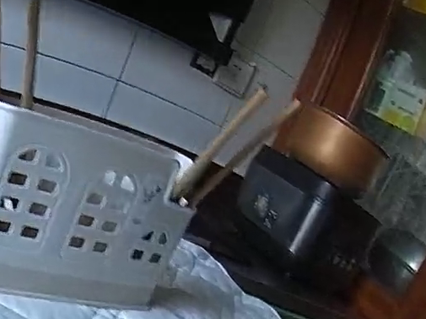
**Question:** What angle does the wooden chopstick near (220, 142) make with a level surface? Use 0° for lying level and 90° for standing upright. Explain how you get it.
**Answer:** Ends: lower (174, 199); upper (265, 87)
Axis, upper to lower (right, down, forward): x=-0.57, y=0.69, z=0.45
Up: x=0.43, y=-0.90, z=-0.05
Result: 63 degrees

